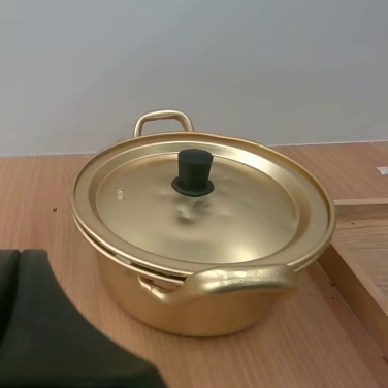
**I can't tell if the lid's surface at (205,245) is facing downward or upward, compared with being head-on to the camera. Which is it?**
up

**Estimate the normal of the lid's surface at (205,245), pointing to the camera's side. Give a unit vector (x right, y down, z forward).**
[0.07, -0.84, -0.54]

